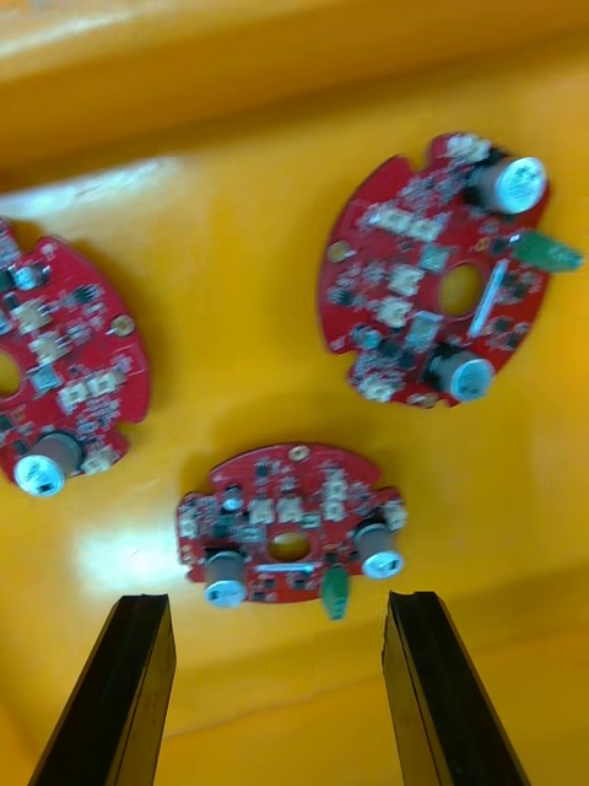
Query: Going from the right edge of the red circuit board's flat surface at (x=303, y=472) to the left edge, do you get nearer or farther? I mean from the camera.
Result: Nearer
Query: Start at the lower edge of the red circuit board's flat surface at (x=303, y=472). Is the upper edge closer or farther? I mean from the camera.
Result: Closer
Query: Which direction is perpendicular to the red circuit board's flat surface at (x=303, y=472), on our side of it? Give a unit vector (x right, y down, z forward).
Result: x=0.11, y=0.48, z=-0.87
